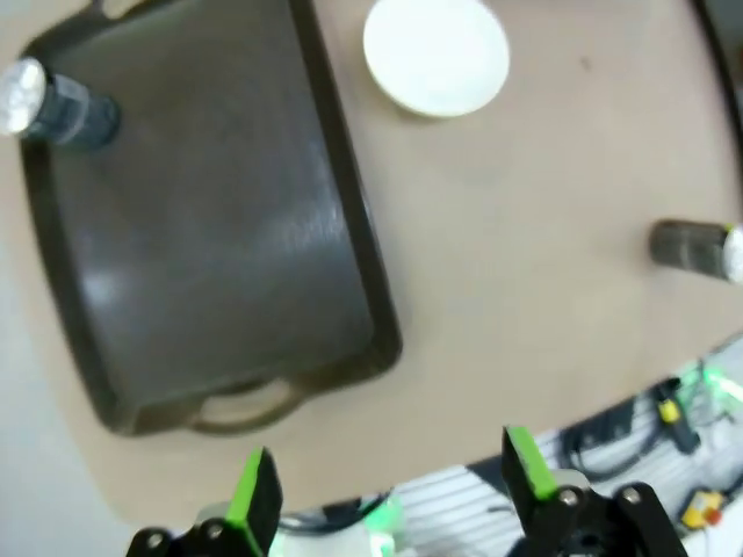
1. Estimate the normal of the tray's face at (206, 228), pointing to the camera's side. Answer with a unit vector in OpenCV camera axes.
(0.12, 0.14, -0.98)
